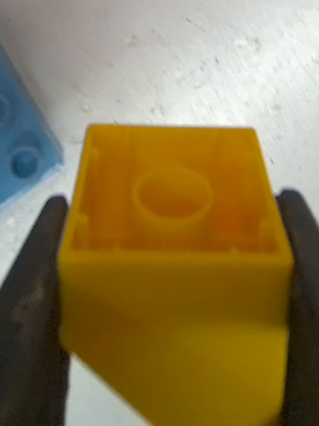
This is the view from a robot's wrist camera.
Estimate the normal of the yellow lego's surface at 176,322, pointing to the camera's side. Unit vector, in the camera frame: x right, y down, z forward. [-0.02, 0.66, -0.75]
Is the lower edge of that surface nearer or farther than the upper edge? Farther.
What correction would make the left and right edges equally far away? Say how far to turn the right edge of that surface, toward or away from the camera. 0°.
